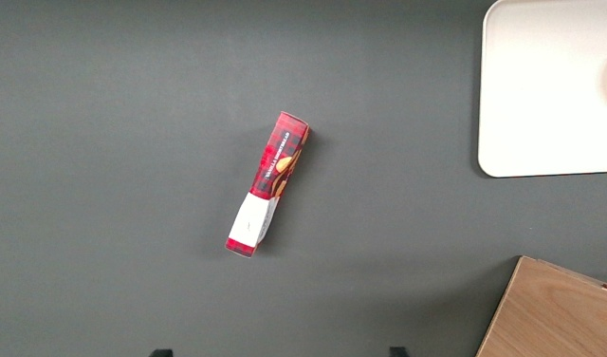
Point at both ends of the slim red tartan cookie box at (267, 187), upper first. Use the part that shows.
(298, 118) and (238, 253)
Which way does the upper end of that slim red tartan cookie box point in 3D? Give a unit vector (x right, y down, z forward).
(0.42, -0.90, -0.06)
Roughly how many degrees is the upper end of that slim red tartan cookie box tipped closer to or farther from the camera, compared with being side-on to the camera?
7° closer.
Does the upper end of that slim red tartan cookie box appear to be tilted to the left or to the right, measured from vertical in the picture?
Right.
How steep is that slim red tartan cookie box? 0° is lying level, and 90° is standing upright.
1°.
